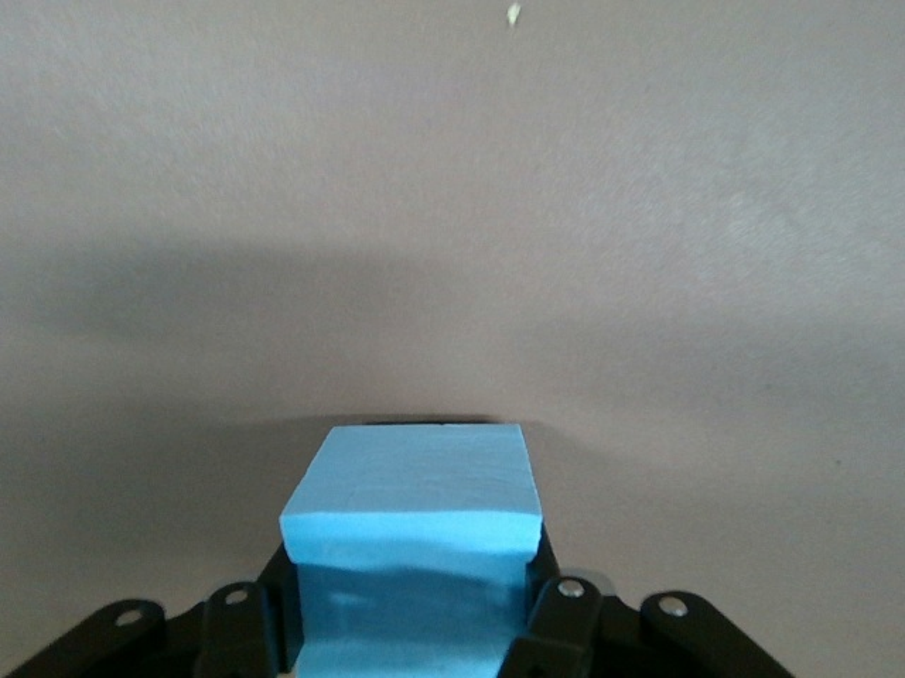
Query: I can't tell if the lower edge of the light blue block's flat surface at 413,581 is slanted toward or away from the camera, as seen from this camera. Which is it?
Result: away
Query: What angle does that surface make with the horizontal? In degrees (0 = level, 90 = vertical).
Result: 1 deg
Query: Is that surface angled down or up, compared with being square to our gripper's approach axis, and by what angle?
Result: 3 deg down
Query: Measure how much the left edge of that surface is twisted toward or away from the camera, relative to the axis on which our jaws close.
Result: 0 deg
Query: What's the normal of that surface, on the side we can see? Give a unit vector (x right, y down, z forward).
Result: x=0.00, y=0.16, z=-0.99
